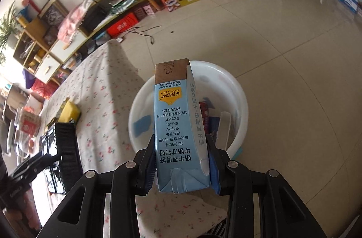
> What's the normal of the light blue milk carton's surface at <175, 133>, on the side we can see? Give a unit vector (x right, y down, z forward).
(-0.10, -0.38, -0.92)
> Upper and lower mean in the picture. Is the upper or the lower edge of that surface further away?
Upper
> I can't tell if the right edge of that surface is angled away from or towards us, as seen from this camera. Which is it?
Towards
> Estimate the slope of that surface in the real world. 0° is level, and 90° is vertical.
13°
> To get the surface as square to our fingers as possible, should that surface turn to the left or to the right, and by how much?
Turn it 8° right
